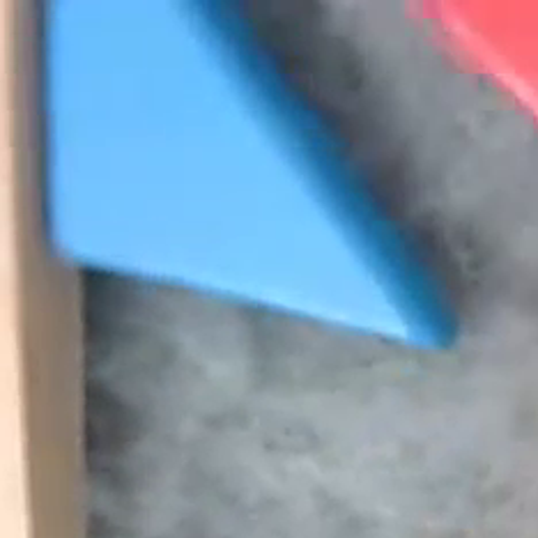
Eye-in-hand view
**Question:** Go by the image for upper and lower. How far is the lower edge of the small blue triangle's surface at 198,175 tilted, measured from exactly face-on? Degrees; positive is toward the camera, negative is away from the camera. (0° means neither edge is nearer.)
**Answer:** -6

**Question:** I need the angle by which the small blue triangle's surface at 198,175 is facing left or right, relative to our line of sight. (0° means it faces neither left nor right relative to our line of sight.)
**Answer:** 31 deg left

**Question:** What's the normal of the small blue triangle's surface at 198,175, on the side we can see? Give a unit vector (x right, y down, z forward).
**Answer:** [-0.47, 0.16, -0.87]

